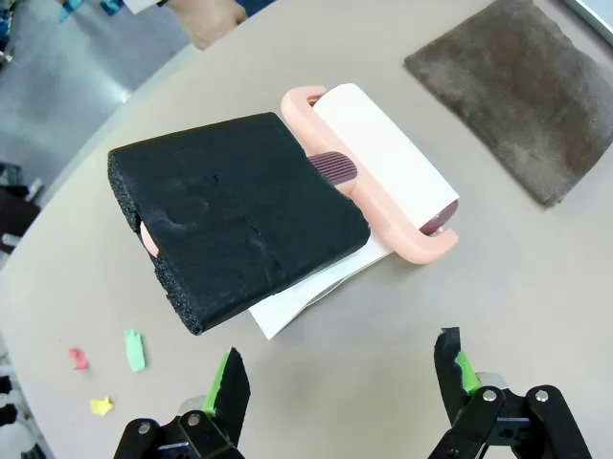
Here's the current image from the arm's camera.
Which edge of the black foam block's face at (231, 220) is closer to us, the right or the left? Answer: the left edge
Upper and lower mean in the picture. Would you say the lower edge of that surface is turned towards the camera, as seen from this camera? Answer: yes
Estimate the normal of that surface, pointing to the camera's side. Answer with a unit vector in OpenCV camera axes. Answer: x=0.36, y=-0.49, z=-0.79
